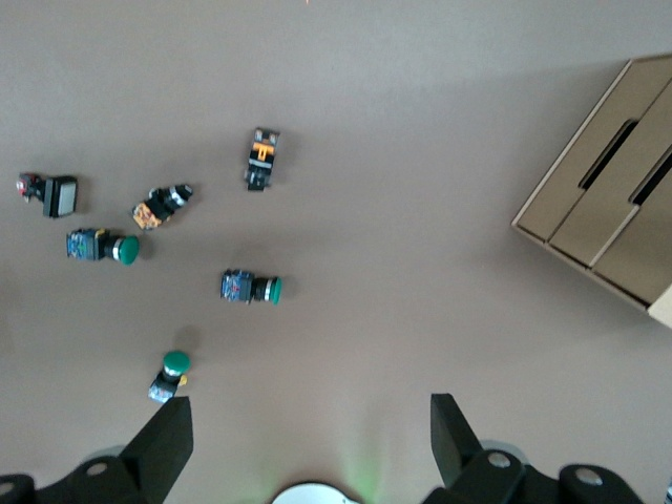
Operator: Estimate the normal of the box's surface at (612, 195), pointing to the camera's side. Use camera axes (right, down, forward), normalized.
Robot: [-0.87, -0.45, -0.20]
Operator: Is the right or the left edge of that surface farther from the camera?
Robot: Left
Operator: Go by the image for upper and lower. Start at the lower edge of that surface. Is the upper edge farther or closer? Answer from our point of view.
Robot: Farther
